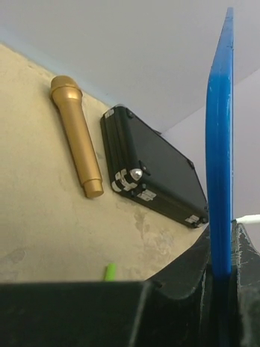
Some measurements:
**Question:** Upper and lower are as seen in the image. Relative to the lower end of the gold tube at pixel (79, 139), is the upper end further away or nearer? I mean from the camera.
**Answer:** further away

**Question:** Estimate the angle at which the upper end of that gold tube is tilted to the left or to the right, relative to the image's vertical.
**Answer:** 15° to the left

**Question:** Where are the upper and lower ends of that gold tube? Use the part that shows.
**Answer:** (62, 75) and (95, 197)

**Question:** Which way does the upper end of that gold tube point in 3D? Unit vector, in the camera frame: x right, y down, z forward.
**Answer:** [-0.26, -0.86, 0.43]

